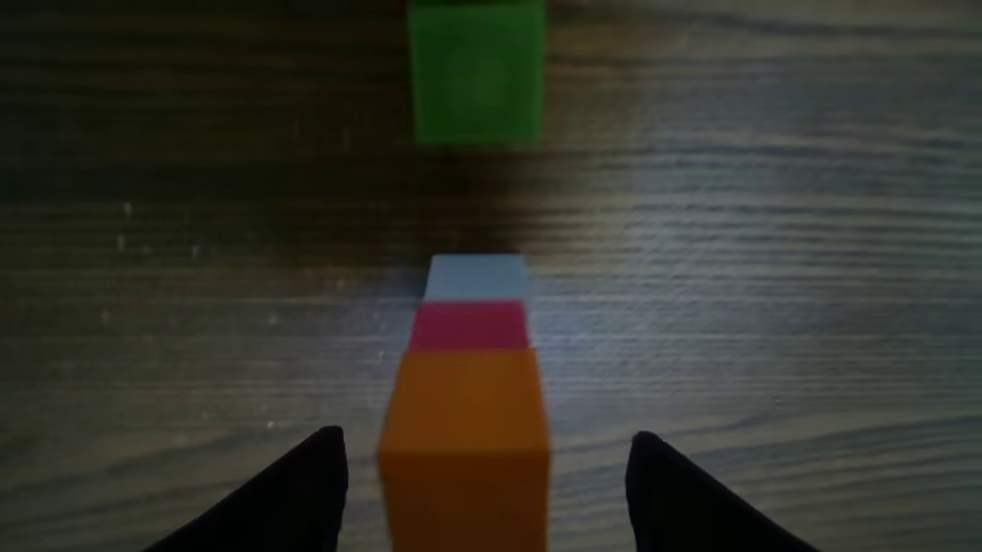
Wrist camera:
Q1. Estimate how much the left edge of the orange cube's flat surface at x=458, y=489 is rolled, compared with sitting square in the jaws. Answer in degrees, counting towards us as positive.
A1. 4

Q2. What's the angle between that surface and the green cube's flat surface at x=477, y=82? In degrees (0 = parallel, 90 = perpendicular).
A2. 4°.

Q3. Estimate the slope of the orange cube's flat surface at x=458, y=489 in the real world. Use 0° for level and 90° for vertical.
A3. 6°.

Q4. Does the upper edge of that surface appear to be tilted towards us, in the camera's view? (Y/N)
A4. Y

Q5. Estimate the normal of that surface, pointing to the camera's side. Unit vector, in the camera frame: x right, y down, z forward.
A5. x=0.03, y=0.33, z=-0.94

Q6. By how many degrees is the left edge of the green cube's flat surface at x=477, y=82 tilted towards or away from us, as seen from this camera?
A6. Towards by 4°.

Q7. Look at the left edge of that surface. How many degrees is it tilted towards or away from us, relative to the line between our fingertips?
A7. Towards by 8°.

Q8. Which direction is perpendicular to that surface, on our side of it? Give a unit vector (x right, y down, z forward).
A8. x=0.09, y=0.38, z=-0.92

